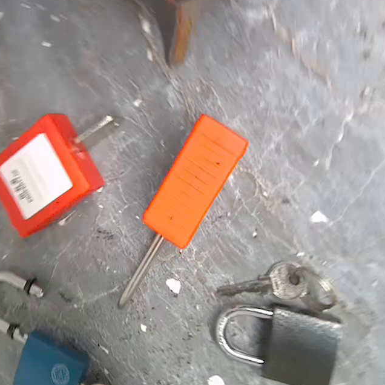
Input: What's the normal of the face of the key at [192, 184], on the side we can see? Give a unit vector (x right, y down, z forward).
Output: [-0.14, 0.12, -0.98]
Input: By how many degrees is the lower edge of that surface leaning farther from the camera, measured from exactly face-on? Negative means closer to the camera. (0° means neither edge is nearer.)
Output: 6
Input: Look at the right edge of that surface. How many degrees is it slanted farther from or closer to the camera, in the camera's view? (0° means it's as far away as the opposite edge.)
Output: 8 degrees closer
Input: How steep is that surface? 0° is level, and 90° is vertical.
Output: 0 degrees
